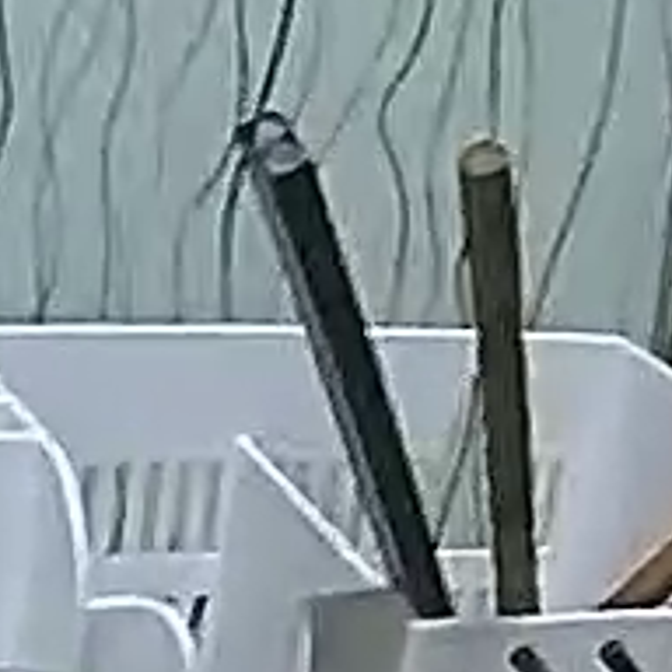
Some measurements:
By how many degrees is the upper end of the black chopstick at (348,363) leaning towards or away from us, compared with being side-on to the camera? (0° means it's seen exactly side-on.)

Towards by 41°

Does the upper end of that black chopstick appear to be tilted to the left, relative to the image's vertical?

Yep

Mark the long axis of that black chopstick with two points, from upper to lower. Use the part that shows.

(261,108) and (430,621)

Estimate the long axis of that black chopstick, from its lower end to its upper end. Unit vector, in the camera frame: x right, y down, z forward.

(-0.24, -0.73, -0.64)

